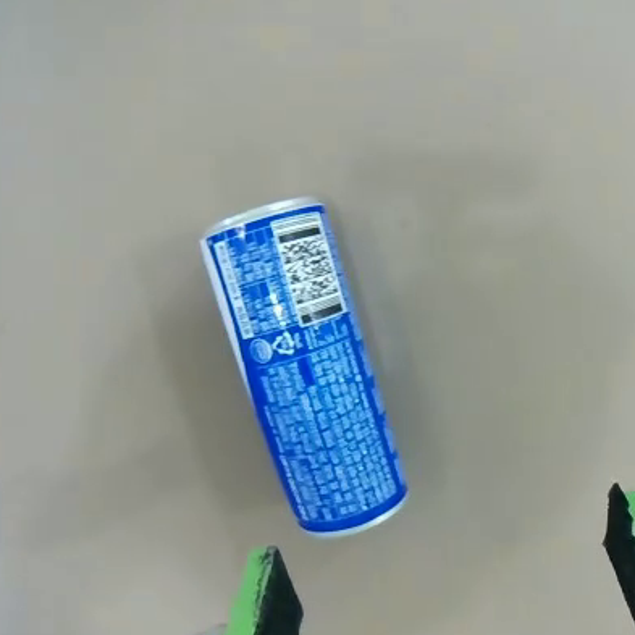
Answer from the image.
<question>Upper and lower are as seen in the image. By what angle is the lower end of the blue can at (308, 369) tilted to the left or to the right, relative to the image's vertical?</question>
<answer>To the right by 17°</answer>
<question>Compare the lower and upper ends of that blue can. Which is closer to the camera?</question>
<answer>The upper end</answer>
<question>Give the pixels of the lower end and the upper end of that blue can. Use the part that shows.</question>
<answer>(360, 530) and (262, 206)</answer>
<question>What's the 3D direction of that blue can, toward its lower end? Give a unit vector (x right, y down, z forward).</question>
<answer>x=0.28, y=0.96, z=0.09</answer>
